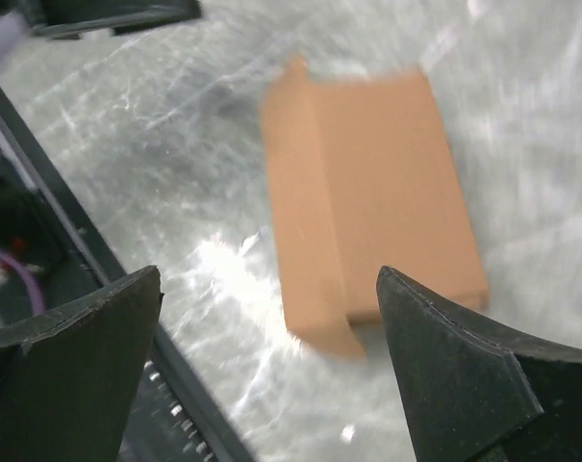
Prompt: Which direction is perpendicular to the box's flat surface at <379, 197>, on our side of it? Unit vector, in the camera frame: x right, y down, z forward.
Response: (0.05, -0.27, -0.96)

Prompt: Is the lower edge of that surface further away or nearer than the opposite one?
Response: nearer

